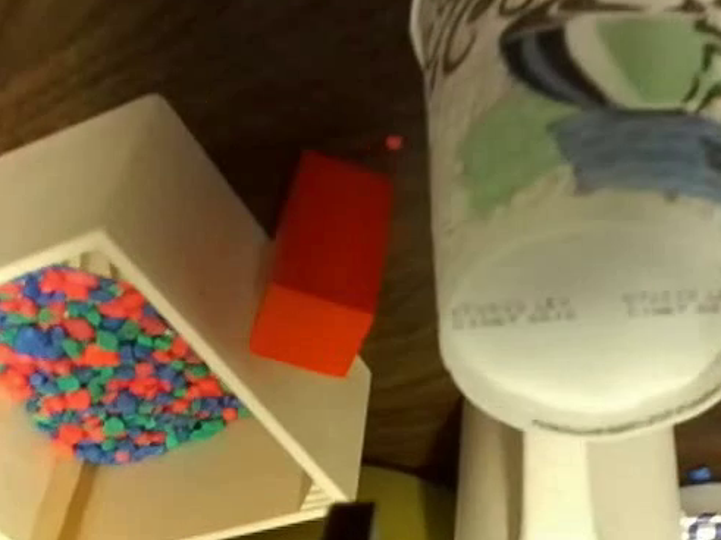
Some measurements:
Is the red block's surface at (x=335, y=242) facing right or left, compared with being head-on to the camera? Right
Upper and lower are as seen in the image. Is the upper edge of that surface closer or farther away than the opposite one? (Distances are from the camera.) Farther away
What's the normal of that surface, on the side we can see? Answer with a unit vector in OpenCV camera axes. (0.24, -0.67, -0.71)
